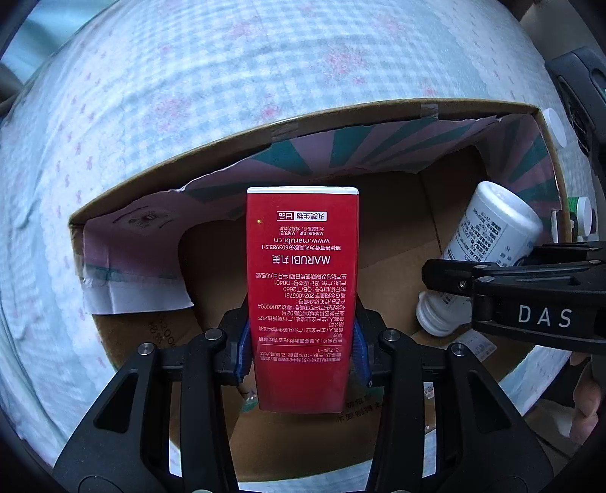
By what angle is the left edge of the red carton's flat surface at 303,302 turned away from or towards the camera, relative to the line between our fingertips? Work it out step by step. Normal (right, down, forward): [0.00, 0.12, -0.99]
Line between the fingertips: [1.00, 0.01, 0.01]
Result: 0 deg
